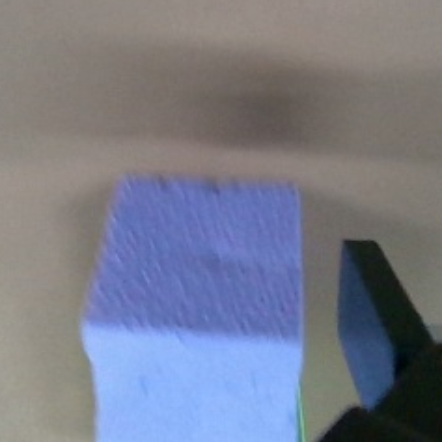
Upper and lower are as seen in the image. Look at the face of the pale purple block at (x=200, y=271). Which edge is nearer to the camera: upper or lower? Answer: lower
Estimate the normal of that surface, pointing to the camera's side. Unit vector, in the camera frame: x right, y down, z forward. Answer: [0.02, -0.76, -0.65]
